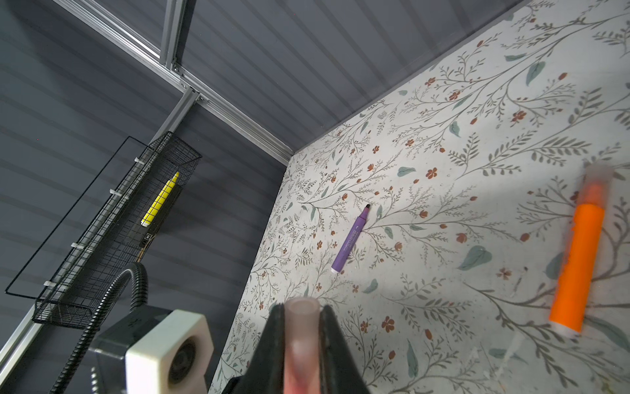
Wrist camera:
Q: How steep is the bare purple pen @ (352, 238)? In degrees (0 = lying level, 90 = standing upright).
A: 1°.
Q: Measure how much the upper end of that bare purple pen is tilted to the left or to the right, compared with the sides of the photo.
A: 28° right.
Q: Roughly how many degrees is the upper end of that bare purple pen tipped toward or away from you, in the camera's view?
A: 1° away.
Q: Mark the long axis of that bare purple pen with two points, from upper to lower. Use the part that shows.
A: (369, 204) and (334, 272)
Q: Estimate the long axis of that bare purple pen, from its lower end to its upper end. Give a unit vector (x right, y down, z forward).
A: x=0.50, y=-0.86, z=0.08
